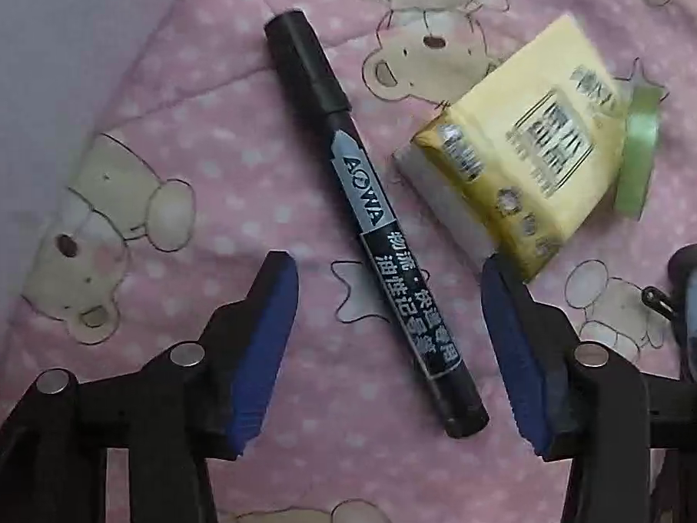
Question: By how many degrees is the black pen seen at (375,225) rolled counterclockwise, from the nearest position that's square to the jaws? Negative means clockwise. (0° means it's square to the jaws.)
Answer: 27

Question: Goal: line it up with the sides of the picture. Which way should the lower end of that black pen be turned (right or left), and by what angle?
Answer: turn it left by 25°

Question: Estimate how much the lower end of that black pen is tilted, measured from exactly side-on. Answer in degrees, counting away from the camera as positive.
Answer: 3

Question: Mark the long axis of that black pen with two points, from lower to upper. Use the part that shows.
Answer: (477,432) and (280,14)

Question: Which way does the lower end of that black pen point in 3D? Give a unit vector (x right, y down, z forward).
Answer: (0.42, 0.90, 0.08)

